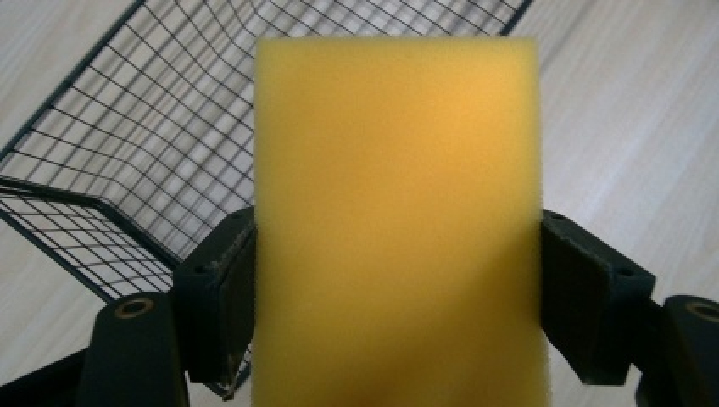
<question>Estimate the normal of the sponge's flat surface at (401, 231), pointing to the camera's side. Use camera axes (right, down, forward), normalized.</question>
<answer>x=0.00, y=0.01, z=-1.00</answer>
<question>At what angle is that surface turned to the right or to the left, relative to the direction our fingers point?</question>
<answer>0°</answer>
